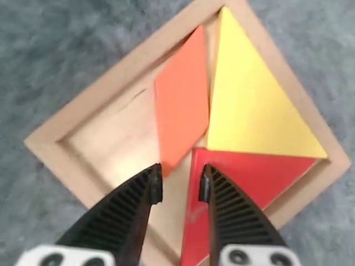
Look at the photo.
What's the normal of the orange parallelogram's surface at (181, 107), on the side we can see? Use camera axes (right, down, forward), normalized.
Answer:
[0.09, 0.10, -0.99]
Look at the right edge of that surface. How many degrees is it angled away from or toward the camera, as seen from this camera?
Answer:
6° away.
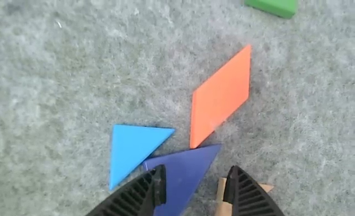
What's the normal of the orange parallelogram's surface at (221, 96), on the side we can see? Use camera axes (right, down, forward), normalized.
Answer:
[0.21, -0.15, -0.97]
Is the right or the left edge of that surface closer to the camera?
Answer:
Left.
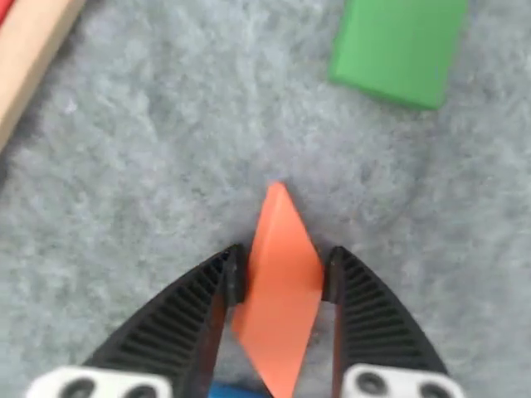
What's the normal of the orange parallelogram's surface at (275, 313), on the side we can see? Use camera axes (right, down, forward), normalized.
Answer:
[0.21, 0.20, -0.96]
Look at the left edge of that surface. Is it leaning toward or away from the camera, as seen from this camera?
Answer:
Toward.
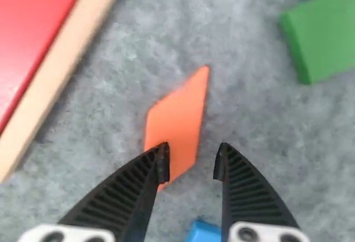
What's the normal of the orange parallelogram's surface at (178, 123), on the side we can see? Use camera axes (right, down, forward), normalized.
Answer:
[0.10, 0.26, -0.96]
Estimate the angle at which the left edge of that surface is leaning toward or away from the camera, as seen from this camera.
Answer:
6° toward.
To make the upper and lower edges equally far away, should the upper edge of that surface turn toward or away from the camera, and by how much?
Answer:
Turn it 16° away from the camera.
